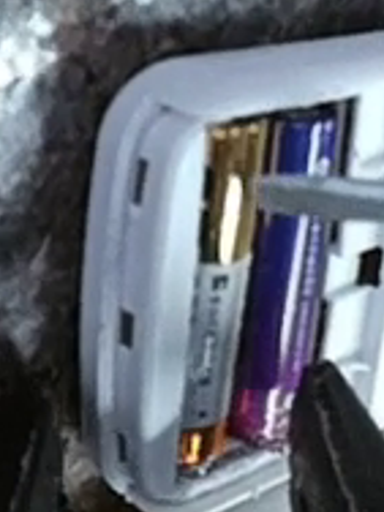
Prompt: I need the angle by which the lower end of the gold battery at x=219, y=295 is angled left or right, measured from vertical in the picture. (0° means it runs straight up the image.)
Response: left by 6 deg

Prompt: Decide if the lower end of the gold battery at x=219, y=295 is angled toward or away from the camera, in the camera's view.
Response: away

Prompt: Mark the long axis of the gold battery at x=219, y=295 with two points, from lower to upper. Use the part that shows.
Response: x=199, y=471 and x=237, y=118

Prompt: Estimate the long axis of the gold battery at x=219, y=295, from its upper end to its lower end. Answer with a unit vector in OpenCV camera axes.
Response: [-0.08, 0.89, 0.44]

